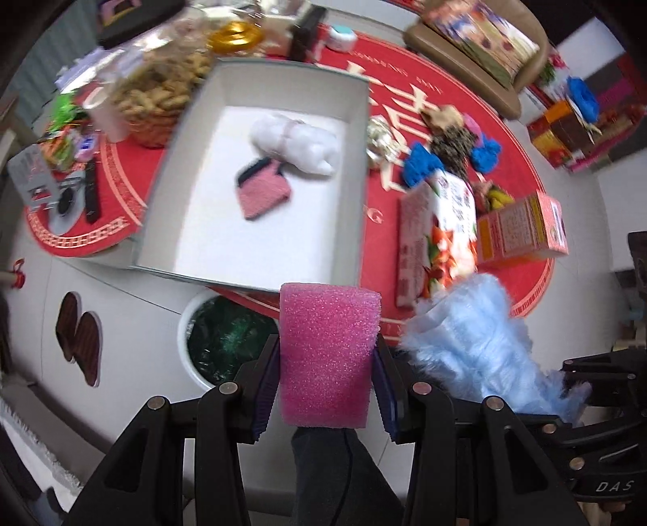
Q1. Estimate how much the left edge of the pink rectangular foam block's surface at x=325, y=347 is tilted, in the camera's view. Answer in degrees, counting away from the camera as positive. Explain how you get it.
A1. Normal (right, down, forward): [0.00, -0.01, -1.00]
Result: -1

